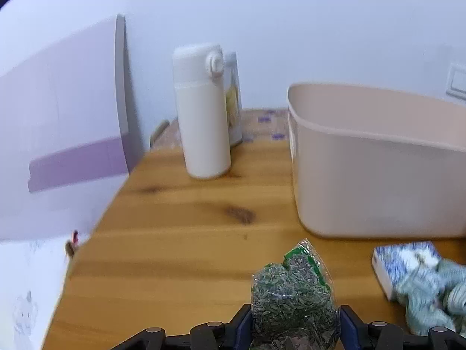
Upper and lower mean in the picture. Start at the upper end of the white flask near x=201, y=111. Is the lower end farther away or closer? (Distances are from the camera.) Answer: farther away
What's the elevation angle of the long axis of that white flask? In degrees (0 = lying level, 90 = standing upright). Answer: 87°
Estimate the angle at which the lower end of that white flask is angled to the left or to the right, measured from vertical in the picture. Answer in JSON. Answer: {"direction": "right", "degrees": 5}
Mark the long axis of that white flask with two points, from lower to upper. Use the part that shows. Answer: x=209, y=178 and x=197, y=44
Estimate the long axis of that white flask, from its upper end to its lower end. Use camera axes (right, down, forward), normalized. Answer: (0.07, 0.84, 0.53)
